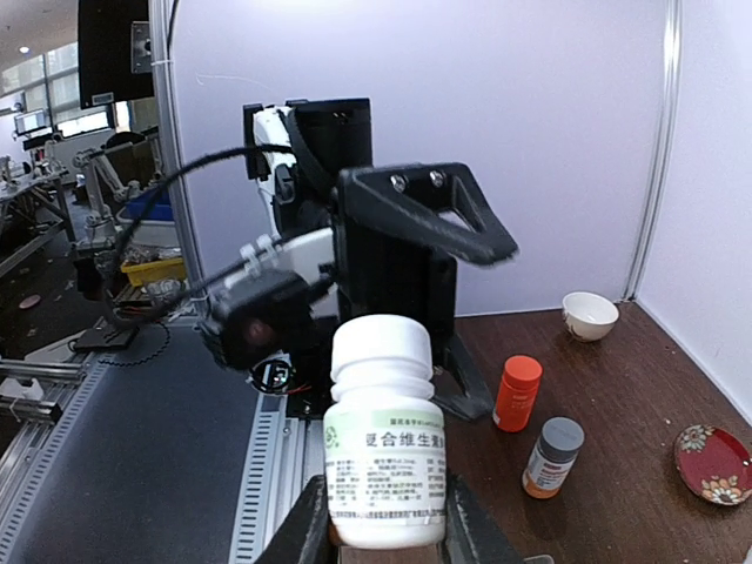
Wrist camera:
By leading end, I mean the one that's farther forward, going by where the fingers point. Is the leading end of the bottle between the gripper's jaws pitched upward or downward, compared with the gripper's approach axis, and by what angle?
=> up by 32 deg
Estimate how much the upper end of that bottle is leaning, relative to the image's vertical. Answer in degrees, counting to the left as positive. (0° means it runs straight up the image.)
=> 2
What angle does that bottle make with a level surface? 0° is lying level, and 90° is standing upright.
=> 27 deg
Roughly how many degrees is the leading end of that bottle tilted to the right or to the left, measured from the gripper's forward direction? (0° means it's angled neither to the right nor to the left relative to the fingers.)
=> left by 2 deg
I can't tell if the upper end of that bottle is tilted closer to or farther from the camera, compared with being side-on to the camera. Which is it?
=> farther
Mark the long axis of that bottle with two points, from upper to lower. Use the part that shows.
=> (x=381, y=315) and (x=390, y=549)
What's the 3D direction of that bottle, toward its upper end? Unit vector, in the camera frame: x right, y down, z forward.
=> [-0.03, -0.83, 0.56]
